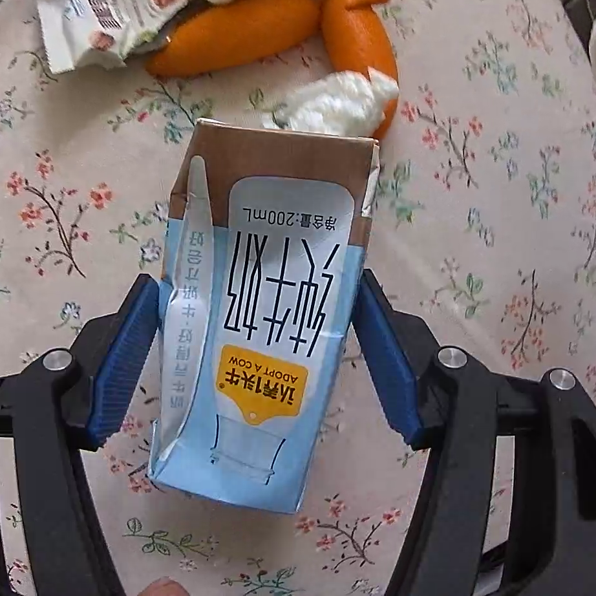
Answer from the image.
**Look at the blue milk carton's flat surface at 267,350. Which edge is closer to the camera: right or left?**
right

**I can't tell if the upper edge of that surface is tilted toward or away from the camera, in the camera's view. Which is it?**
toward

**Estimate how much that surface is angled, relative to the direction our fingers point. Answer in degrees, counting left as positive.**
20

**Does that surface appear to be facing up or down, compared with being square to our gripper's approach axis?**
up

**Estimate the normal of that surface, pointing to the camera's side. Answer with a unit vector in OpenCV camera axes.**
x=-0.19, y=0.11, z=-0.98

